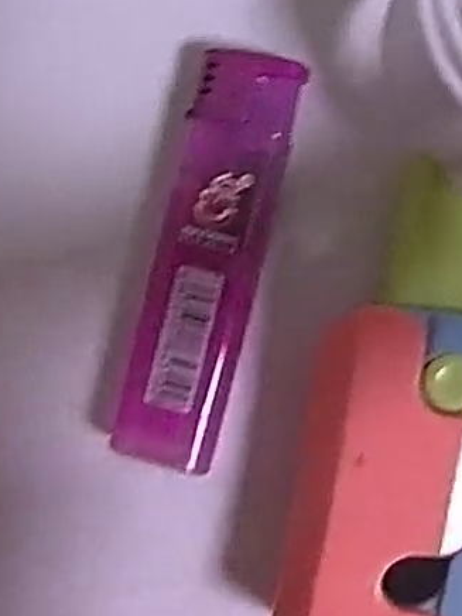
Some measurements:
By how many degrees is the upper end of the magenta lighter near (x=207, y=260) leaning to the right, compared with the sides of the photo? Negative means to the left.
13

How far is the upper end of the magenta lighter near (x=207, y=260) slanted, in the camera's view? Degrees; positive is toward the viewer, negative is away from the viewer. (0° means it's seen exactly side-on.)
2

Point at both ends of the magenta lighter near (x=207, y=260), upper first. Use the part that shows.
(x=256, y=50) and (x=158, y=469)

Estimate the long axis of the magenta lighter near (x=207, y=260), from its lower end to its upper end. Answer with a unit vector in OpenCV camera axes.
(0.22, -0.97, -0.07)

